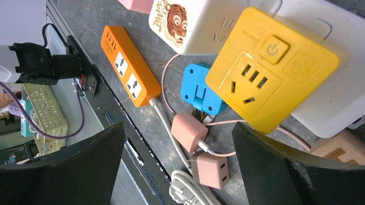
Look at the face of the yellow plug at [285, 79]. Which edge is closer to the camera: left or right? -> the right edge
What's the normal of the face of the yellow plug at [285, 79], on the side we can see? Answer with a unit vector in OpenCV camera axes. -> (-0.69, 0.21, -0.70)
